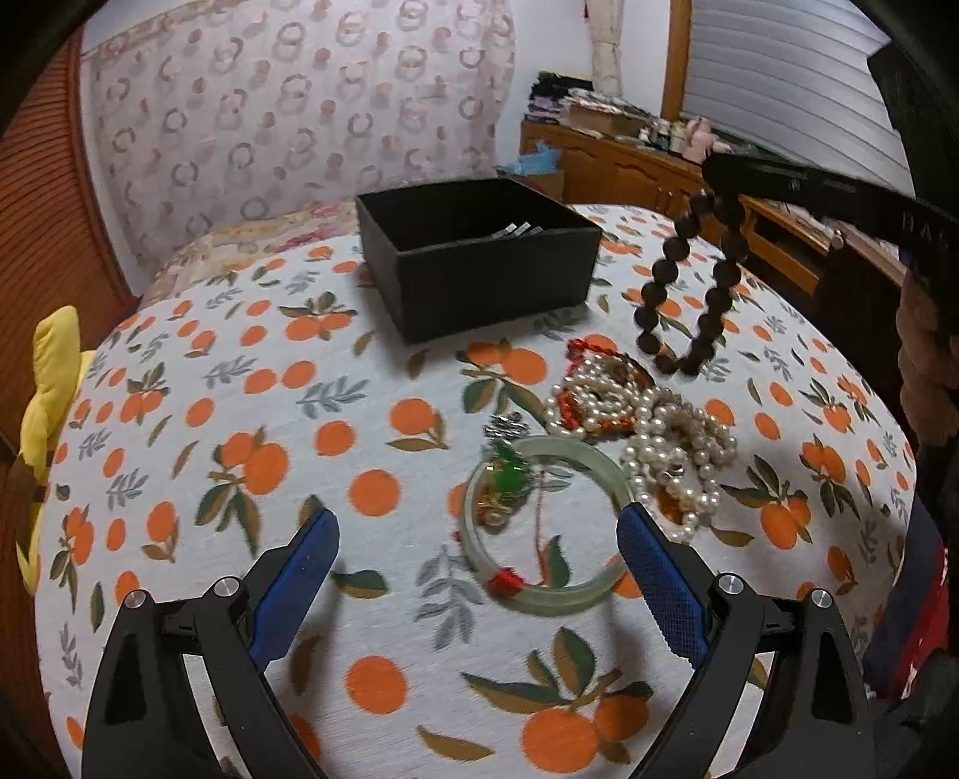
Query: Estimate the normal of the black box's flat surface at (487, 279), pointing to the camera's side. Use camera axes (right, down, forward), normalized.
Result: (0.42, 0.68, -0.59)
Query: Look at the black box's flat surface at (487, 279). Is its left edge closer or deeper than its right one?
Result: closer
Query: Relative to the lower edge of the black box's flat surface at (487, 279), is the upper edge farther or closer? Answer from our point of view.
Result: closer
